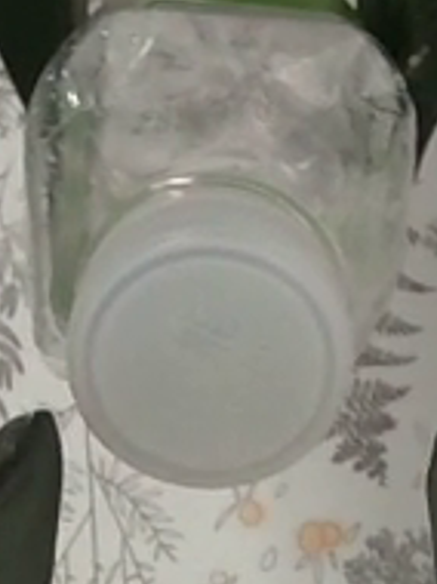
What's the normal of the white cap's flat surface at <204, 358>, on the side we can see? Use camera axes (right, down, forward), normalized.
[0.03, 0.33, -0.94]

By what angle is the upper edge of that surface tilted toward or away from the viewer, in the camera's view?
Toward the viewer by 22 deg.

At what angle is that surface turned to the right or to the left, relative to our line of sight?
To the right by 1 deg.

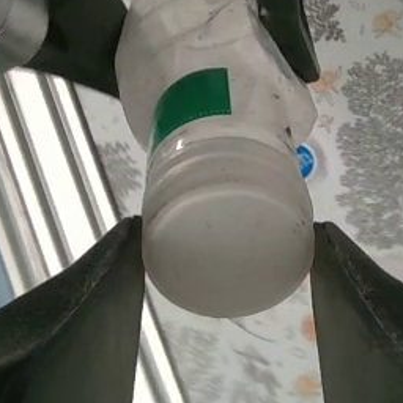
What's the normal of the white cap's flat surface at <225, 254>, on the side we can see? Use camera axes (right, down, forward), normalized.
[-0.01, 0.51, -0.86]

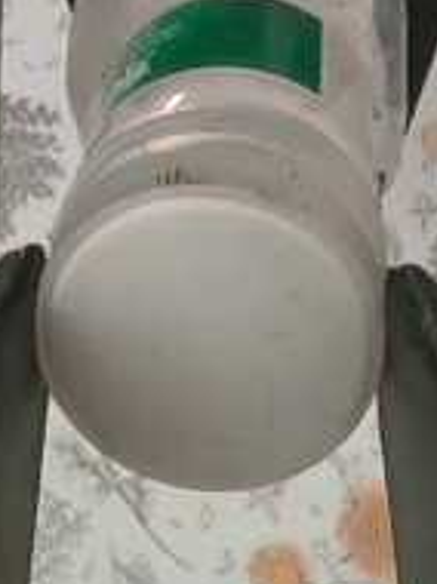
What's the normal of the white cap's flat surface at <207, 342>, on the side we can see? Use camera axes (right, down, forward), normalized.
[-0.07, 0.48, -0.87]

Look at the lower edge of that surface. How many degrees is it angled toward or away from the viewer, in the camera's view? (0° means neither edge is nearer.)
Away from the viewer by 31 deg.

